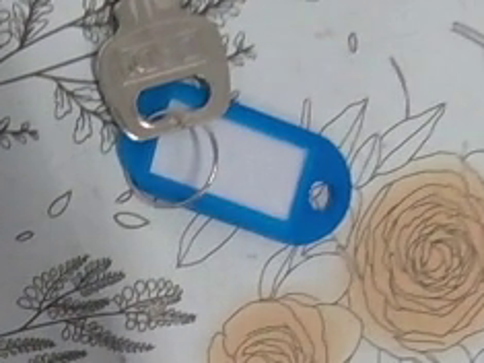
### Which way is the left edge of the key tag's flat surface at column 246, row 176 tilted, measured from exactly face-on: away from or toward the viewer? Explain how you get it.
Normal (right, down, forward): (0.42, -0.12, -0.90)
Result: Toward the viewer.

